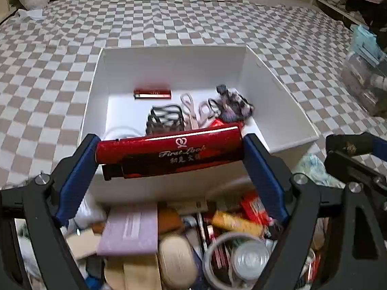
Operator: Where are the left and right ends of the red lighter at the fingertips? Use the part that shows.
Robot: (96,162) and (242,141)
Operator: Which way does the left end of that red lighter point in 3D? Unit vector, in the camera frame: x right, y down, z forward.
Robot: x=-0.98, y=0.16, z=-0.12
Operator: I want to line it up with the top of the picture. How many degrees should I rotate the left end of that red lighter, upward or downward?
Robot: Turn it upward by 8 deg
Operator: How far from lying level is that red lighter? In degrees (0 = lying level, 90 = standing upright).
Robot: 9 deg
